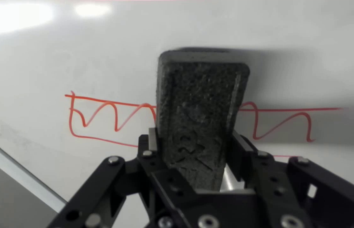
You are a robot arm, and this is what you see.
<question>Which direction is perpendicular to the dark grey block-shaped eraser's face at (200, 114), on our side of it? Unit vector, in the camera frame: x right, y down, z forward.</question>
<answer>[0.08, 0.42, -0.90]</answer>
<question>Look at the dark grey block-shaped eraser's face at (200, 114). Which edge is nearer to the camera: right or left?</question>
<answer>The left edge.</answer>
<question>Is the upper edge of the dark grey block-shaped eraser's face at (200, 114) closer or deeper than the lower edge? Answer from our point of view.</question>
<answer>Closer.</answer>
